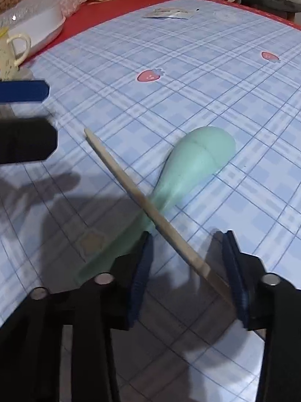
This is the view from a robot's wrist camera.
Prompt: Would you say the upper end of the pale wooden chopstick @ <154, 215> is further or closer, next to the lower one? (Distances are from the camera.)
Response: further

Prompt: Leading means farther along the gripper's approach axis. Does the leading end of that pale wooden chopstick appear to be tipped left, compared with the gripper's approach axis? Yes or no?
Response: yes

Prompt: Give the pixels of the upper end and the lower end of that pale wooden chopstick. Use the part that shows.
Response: <84, 129> and <229, 296>

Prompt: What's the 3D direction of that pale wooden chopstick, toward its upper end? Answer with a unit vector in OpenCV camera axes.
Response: [-0.59, -0.67, 0.44]

